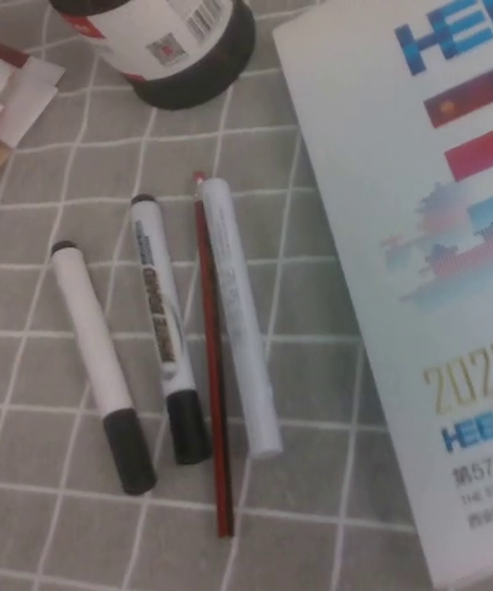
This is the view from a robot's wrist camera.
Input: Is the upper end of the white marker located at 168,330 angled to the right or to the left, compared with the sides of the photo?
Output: To the left
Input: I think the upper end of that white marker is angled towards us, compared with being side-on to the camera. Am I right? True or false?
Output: False
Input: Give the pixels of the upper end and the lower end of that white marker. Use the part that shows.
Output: 141,195 and 195,463
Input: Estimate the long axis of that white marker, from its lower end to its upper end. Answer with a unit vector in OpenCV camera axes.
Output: x=-0.21, y=-0.85, z=0.48
